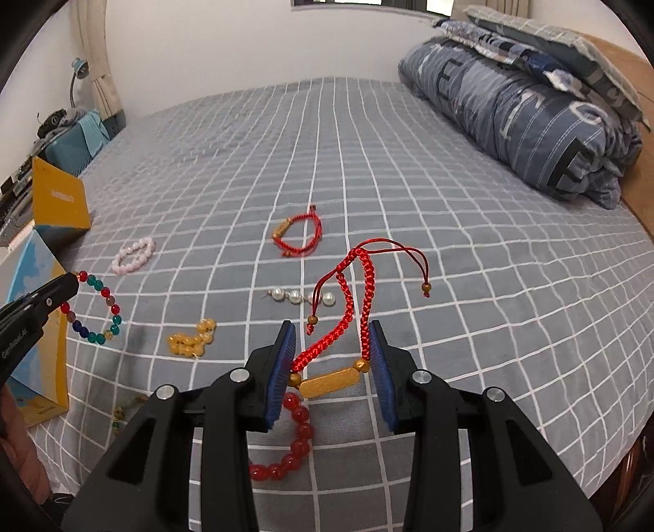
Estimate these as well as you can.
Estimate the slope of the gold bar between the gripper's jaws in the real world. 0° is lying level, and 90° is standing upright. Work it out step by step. Ends: right (359,372); left (299,392)
Axis, left to right (right, down, forward): [0.95, -0.25, 0.19]
Up: [-0.03, -0.68, -0.73]
Result: 0°
